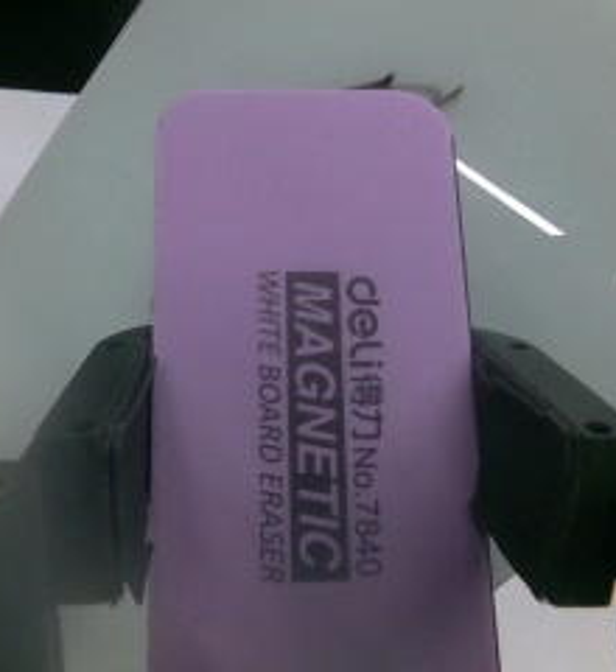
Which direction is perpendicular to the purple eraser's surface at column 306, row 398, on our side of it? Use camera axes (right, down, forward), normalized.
(0.08, -0.15, -0.98)
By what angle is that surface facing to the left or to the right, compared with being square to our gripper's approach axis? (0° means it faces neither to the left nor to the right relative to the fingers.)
1° to the left
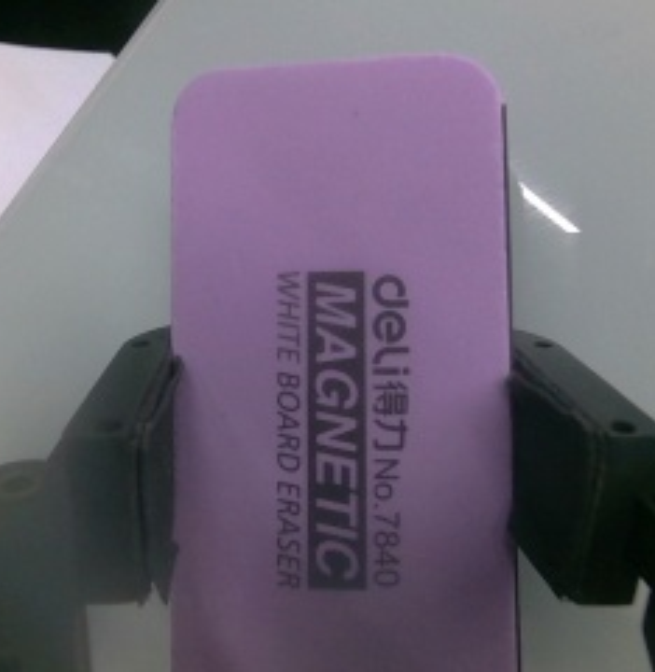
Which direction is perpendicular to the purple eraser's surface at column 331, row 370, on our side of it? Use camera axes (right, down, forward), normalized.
(-0.04, -0.03, -1.00)
